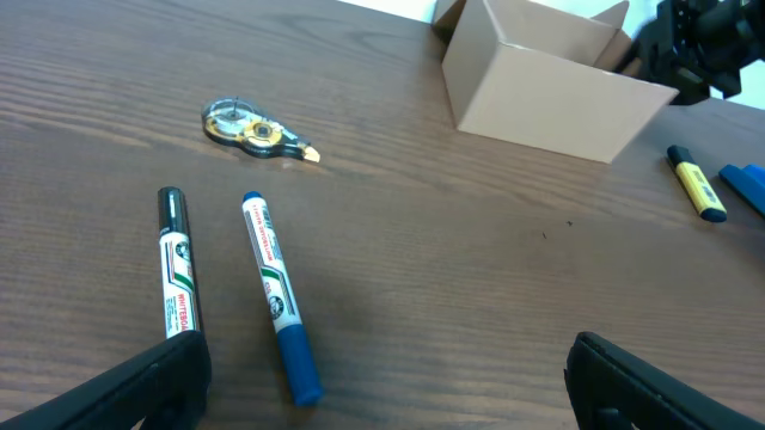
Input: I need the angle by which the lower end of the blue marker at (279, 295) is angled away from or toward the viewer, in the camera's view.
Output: 27° toward.
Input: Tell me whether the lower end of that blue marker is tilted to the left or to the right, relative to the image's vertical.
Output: Right.
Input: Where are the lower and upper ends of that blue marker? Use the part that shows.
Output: (309, 405) and (251, 191)
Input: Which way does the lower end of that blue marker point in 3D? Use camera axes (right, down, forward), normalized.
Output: [0.37, 0.77, -0.51]
